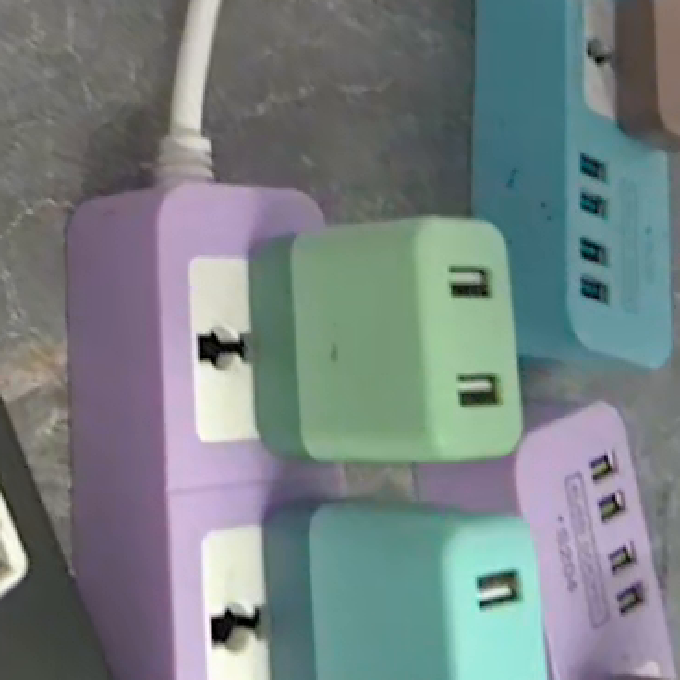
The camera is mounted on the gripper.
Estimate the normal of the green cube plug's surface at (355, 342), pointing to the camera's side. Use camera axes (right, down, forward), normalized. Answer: x=-0.67, y=0.06, z=-0.74
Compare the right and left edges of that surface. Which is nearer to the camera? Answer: Right
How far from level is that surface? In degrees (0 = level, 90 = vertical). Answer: 89°
